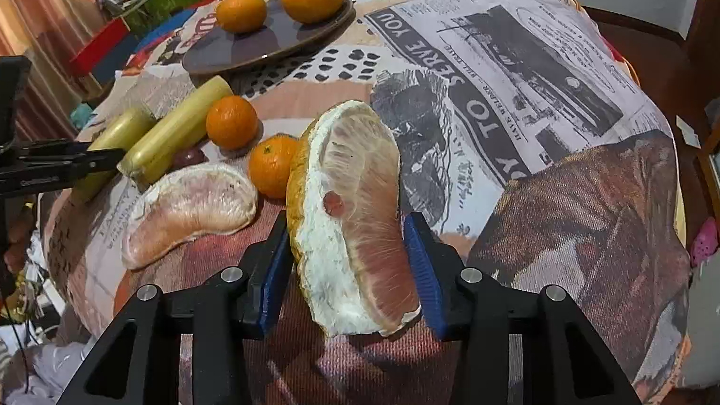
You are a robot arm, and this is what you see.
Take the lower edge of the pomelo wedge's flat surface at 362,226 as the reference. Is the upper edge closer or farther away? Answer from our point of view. Farther away.
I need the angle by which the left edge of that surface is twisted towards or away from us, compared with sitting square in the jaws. 36° towards us.
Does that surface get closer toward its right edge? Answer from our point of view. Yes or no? No.
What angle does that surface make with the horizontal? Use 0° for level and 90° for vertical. 45°.
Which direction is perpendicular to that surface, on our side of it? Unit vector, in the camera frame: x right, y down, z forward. [0.62, -0.35, -0.71]
